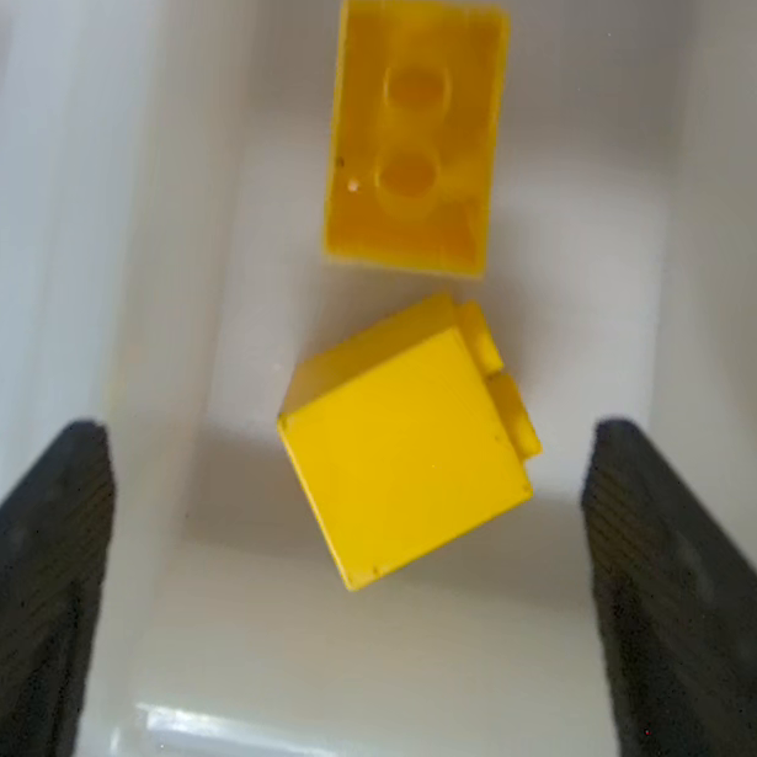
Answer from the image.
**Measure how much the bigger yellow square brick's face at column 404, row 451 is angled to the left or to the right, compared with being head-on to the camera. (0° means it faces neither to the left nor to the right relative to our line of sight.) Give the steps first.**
Normal (right, down, forward): [0.00, 0.32, -0.95]
Result: 2 deg to the right

